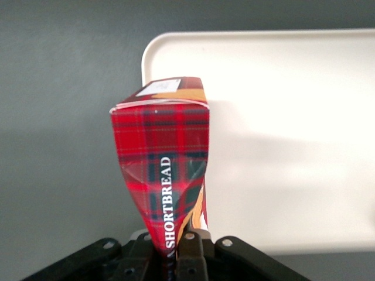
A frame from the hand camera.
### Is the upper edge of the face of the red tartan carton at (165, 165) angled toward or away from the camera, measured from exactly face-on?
Toward.

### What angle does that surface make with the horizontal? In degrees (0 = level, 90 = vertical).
3°.

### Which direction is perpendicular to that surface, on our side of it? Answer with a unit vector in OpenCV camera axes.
[0.01, 0.19, -0.98]

